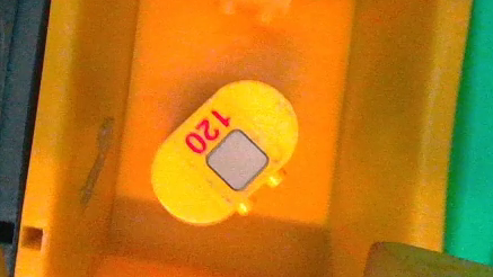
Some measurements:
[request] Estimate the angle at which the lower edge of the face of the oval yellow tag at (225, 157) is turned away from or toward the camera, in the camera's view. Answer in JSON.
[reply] {"direction": "away", "degrees": 8}
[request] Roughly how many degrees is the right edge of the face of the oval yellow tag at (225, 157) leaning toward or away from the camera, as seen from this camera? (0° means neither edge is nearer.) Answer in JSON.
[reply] {"direction": "away", "degrees": 2}
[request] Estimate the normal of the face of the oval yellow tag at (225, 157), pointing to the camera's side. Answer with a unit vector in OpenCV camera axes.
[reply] [0.09, 0.09, -0.99]
